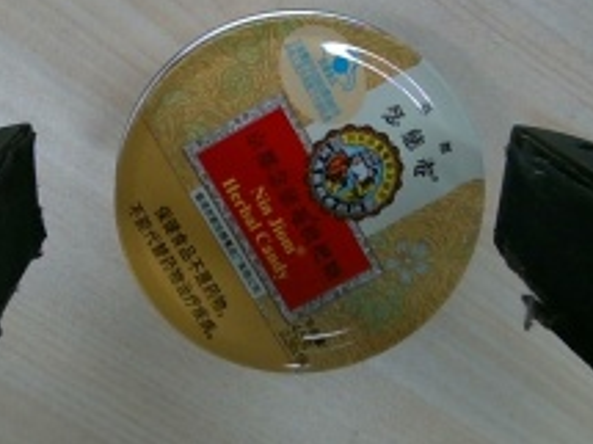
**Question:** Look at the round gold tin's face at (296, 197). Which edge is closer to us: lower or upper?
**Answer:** upper

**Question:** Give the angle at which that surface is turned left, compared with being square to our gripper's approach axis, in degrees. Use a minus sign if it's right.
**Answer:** 0

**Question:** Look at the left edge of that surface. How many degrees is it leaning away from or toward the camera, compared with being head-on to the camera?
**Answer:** toward by 8°

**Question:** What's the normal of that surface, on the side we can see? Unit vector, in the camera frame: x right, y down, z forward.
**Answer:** [0.14, 0.30, -0.94]

